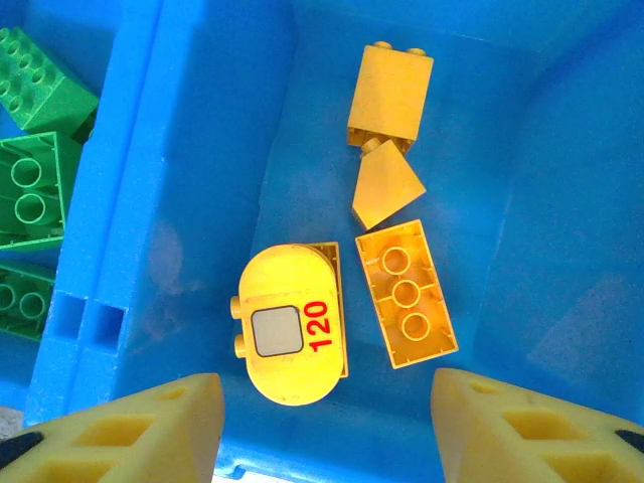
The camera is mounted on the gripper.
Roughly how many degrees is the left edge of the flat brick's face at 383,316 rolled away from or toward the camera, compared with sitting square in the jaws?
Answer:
Away by 1 degree
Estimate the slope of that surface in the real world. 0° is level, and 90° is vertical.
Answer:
2 degrees
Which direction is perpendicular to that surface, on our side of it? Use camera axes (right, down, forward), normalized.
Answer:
[-0.03, -0.05, -1.00]
